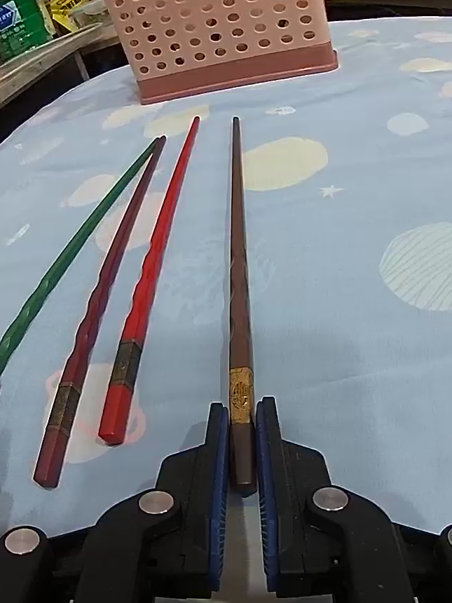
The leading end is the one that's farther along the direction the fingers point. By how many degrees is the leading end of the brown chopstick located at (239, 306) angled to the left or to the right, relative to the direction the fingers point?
to the left by 2 degrees
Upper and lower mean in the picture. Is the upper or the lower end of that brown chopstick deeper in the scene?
the upper end
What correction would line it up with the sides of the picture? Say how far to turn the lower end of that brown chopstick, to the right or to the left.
turn it to the left by 1 degree
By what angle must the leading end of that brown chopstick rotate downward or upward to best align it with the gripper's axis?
turn it downward by 32 degrees
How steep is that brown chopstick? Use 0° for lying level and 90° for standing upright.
1 degree
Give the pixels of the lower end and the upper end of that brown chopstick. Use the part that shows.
(243, 496) and (236, 117)
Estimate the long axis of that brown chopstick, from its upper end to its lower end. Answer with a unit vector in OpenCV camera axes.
(-0.01, 0.72, -0.70)
